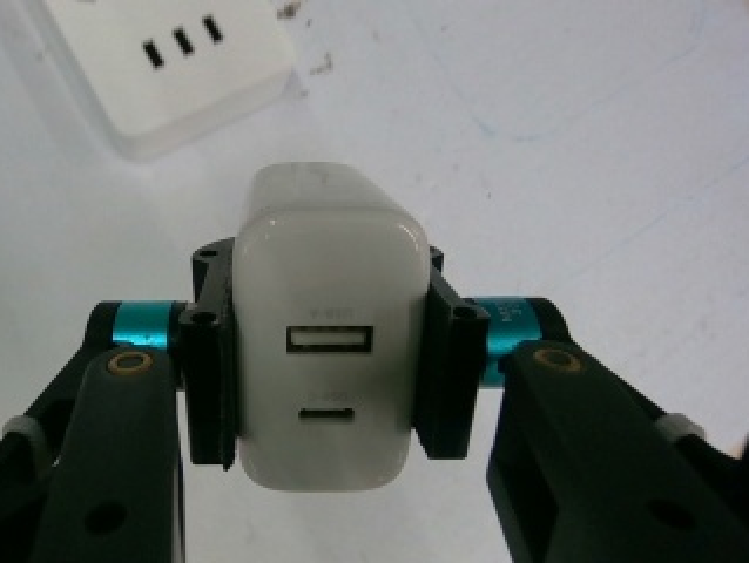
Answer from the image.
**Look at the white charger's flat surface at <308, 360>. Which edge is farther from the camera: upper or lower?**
lower

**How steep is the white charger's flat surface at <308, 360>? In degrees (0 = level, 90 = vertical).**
24°

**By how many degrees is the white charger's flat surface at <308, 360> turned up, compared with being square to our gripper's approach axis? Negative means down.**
2

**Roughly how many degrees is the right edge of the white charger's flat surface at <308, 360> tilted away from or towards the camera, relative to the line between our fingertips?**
away by 1°

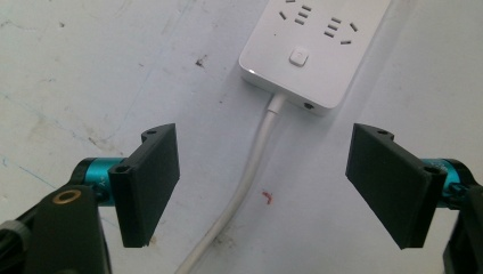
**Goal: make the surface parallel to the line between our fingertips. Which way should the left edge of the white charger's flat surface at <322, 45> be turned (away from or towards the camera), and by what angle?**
turn it towards the camera by 6°

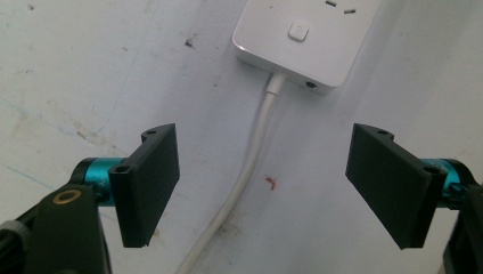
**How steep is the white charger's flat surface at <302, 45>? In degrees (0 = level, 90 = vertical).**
1°

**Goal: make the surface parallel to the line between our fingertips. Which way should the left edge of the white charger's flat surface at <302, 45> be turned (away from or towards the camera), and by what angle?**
turn it towards the camera by 5°

